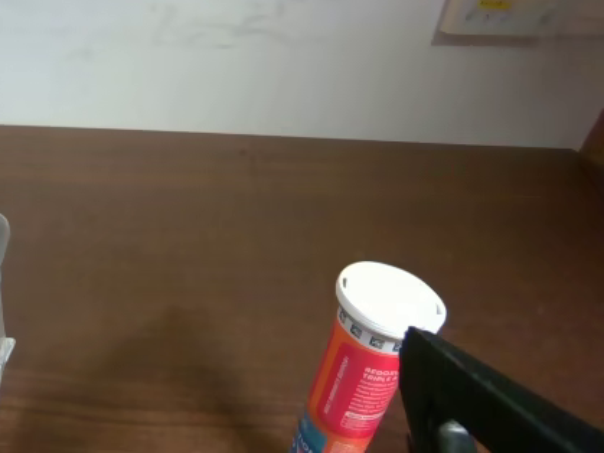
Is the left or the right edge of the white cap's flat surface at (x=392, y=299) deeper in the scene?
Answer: Right.
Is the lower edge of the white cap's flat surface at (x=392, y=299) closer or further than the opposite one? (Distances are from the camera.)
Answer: Closer.
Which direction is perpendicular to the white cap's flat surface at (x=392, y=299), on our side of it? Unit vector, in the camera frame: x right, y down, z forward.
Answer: x=0.27, y=-0.79, z=-0.54
